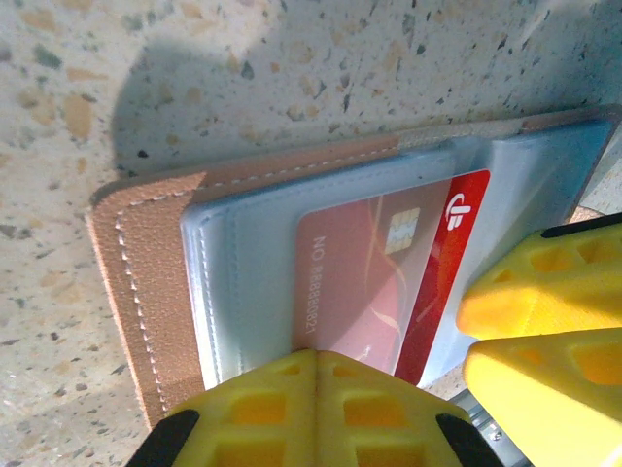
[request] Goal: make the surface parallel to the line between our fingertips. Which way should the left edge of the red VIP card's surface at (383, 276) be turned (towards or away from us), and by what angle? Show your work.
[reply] Normal (right, down, forward): [0.52, 0.47, -0.71]
Line between the fingertips: [1.00, 0.00, -0.02]
Result: turn it away from us by 32 deg
